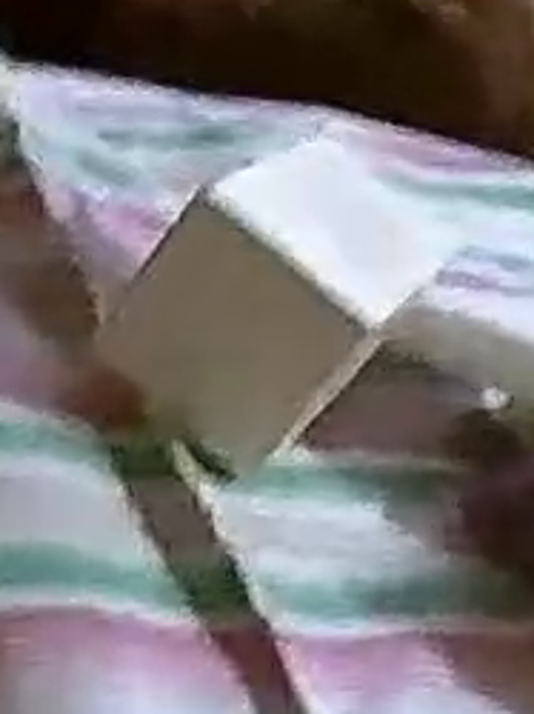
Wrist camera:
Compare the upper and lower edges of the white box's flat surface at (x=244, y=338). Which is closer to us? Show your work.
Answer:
Normal (right, down, forward): [-0.26, 0.24, -0.93]
Result: The upper edge
